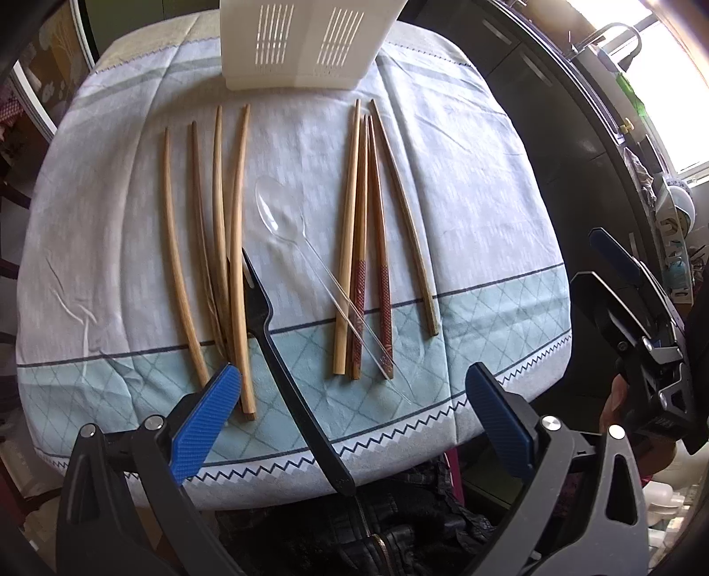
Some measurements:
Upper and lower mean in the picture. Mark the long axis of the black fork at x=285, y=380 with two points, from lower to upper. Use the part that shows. x=349, y=498 and x=236, y=254
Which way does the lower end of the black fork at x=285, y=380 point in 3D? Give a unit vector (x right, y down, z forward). x=0.45, y=0.84, z=-0.30
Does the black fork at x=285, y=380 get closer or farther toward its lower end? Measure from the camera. closer
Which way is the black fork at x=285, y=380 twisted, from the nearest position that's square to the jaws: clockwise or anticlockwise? anticlockwise
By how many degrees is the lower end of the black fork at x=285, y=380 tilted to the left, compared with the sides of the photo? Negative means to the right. -25
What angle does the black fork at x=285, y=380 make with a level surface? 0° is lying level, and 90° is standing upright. 16 degrees
